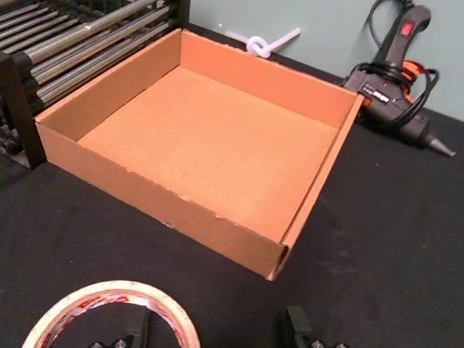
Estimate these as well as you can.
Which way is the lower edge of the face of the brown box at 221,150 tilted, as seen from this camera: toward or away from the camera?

toward

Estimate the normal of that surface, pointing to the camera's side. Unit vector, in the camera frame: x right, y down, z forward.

(0.16, -0.71, -0.68)

